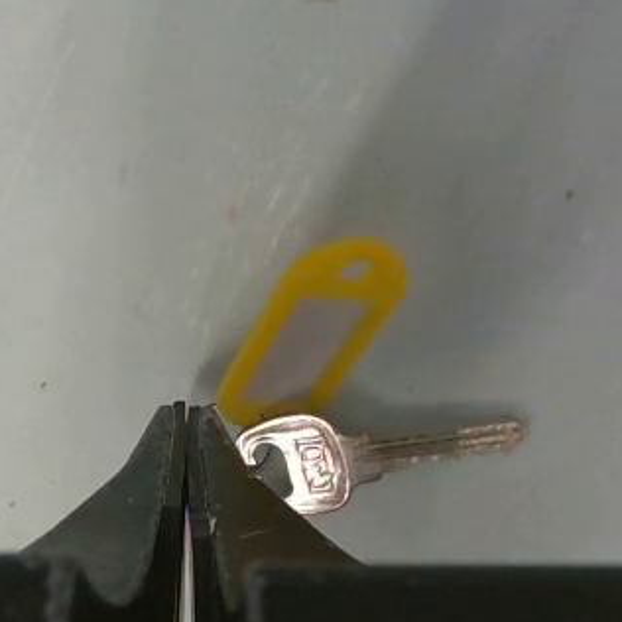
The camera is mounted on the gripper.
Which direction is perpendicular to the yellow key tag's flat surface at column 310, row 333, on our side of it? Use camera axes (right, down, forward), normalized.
(-0.17, 0.25, -0.95)
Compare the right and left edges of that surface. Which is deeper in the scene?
The left edge.
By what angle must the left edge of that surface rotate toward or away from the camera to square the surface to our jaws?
Turn it 18 degrees toward the camera.
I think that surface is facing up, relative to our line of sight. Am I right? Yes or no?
No.
